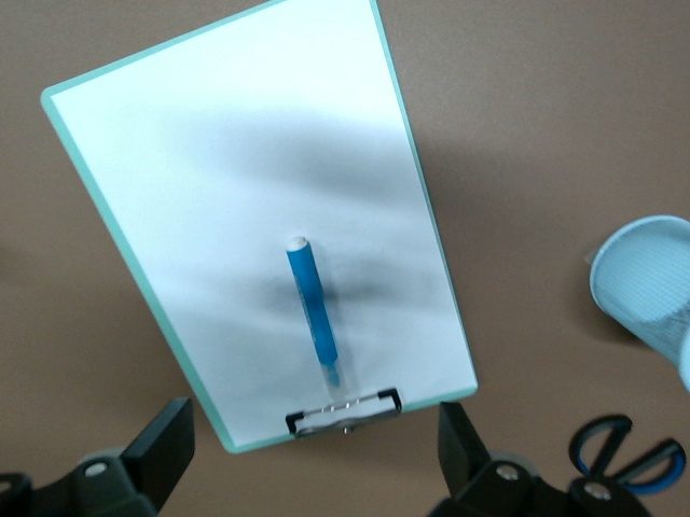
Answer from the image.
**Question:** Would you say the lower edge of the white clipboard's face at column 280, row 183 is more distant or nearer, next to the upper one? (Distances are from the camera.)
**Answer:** More distant

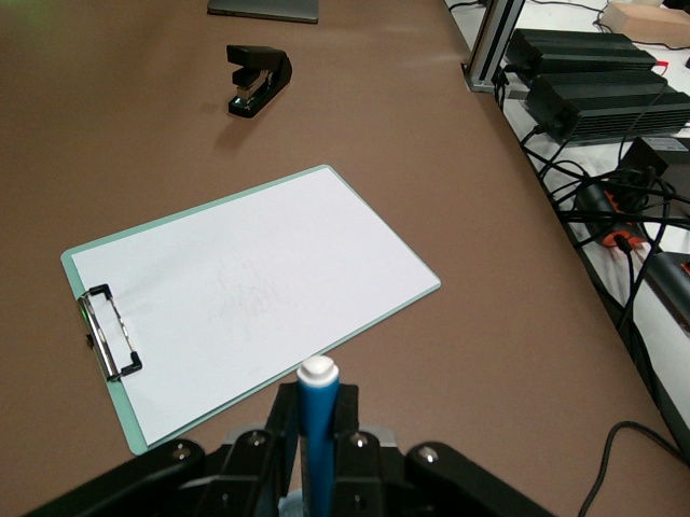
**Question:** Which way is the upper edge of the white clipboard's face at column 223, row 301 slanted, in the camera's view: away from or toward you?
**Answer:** Away

